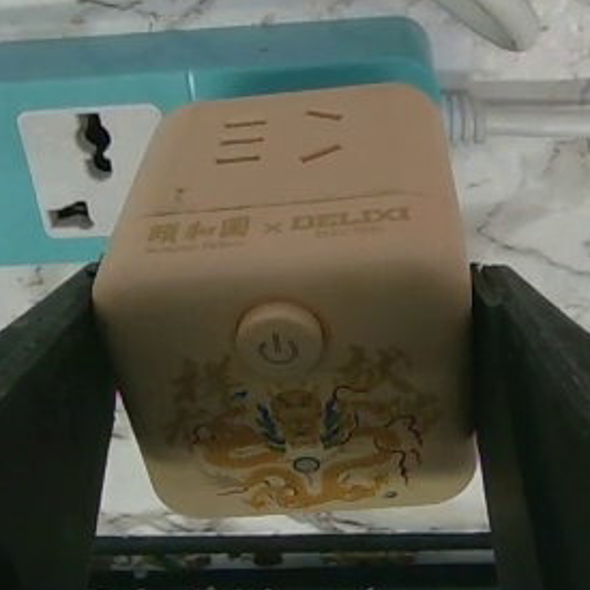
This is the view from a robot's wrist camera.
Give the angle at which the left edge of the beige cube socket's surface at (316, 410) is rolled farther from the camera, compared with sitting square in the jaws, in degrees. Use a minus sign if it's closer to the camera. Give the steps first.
Normal (right, down, forward): x=-0.06, y=0.58, z=-0.82
Line between the fingertips: x=1.00, y=-0.01, z=-0.07
Result: 0
